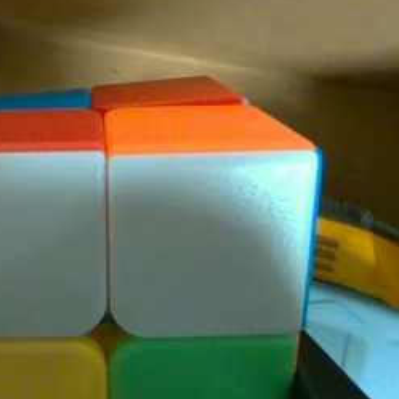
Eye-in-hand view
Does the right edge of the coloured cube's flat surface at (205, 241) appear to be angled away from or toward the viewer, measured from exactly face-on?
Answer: Away
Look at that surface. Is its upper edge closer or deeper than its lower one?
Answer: Closer
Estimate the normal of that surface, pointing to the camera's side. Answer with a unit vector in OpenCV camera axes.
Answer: x=0.18, y=0.32, z=-0.93
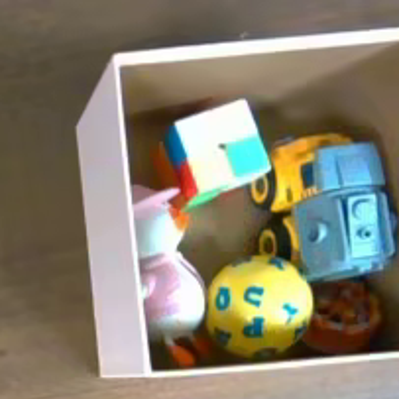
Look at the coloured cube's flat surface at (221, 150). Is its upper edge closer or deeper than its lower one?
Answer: Deeper
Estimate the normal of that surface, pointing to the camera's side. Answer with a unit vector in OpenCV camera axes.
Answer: x=0.36, y=-0.25, z=-0.90
